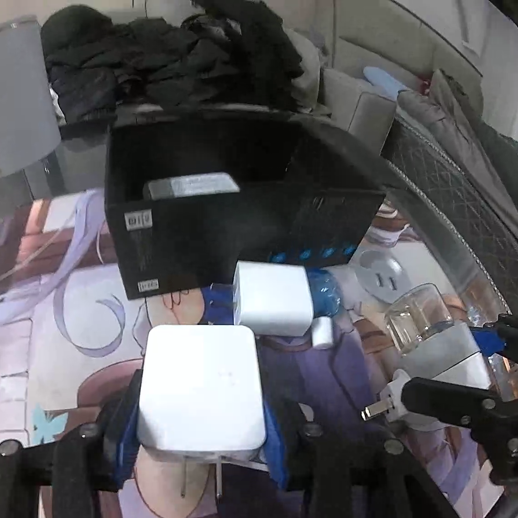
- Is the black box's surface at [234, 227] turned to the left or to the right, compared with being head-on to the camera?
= Right
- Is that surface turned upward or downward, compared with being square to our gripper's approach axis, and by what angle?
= Down by 41°
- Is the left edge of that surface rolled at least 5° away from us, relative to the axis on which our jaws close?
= No
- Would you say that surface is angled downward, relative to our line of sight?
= Yes
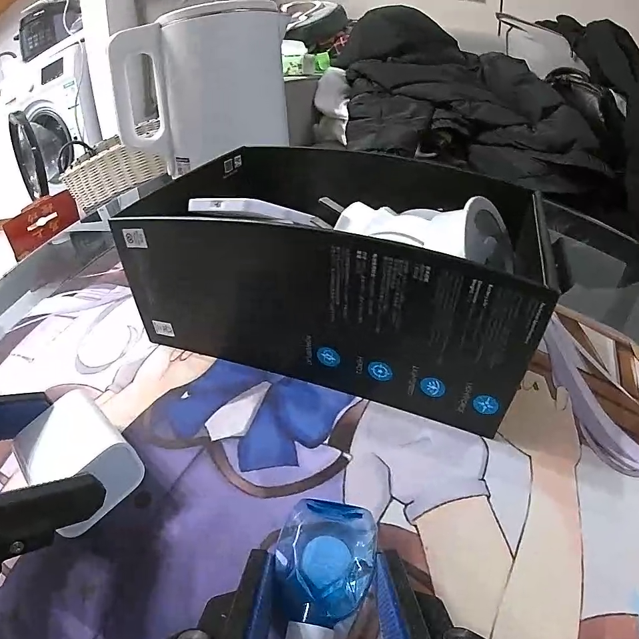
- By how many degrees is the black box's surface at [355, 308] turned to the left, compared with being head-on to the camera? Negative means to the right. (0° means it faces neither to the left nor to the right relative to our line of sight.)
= 23
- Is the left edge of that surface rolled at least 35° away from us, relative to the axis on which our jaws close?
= No
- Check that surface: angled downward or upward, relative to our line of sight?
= Down
